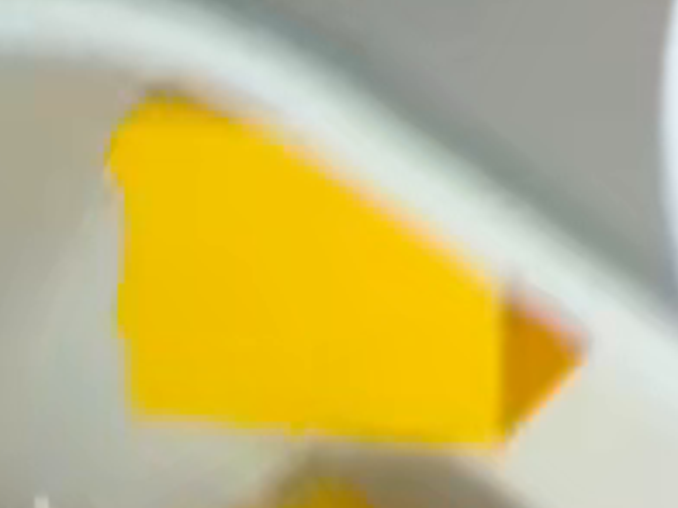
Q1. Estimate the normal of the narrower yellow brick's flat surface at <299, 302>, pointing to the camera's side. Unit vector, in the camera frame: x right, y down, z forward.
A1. (-0.60, 0.53, -0.60)

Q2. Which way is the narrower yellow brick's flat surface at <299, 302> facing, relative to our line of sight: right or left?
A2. left

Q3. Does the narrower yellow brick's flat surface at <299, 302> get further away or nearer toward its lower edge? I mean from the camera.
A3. further away

